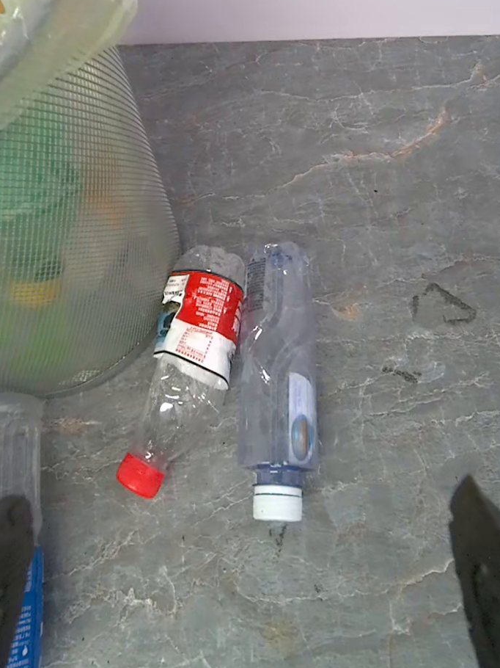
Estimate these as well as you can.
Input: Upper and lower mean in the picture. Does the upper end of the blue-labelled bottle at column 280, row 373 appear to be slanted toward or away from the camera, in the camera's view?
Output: away from the camera
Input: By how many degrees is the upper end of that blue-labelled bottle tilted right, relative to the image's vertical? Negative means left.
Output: 1
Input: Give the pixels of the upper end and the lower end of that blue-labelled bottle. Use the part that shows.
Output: column 282, row 242 and column 278, row 521
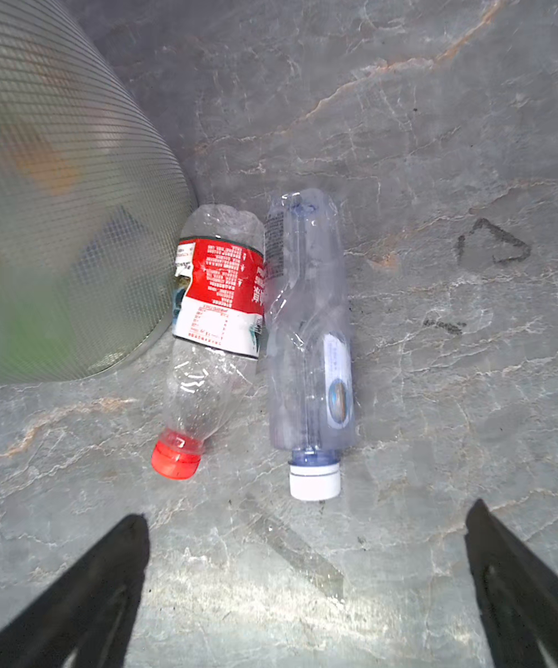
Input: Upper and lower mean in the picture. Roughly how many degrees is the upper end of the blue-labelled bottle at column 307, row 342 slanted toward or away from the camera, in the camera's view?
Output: away from the camera by 5 degrees
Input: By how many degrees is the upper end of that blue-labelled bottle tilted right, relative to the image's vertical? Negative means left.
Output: -3
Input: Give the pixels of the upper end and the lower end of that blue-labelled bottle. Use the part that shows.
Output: column 299, row 190 and column 315, row 500
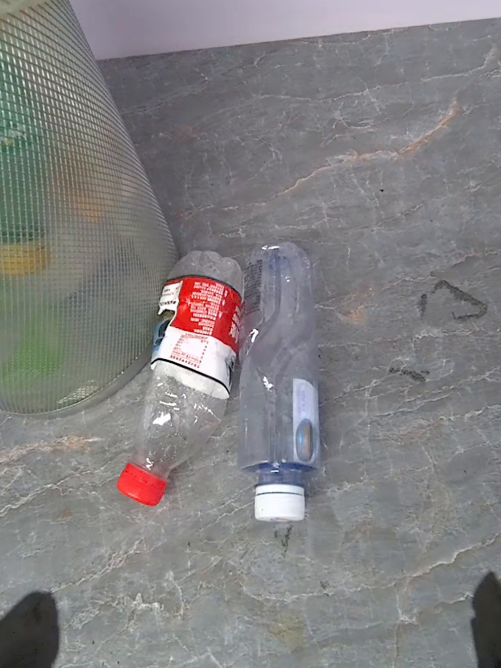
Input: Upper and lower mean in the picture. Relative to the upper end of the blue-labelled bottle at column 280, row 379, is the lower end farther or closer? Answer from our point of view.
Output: closer
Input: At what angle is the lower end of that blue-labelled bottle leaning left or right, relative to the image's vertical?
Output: right by 1 degree
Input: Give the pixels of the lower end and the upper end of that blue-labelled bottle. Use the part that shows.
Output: column 282, row 521 and column 277, row 243
